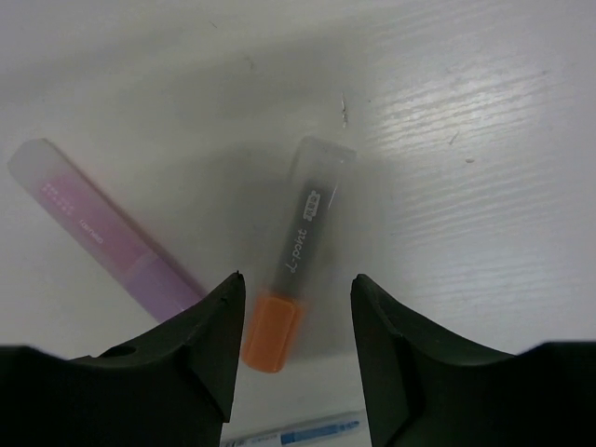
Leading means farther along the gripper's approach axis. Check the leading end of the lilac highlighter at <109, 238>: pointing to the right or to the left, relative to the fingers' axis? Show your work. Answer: Ends: left <18, 147>; right <186, 314>
Axis, right to left (right, down, forward): (-0.70, -0.71, -0.02)
Fingers: (0.00, -0.75, 0.67)
Result: Left
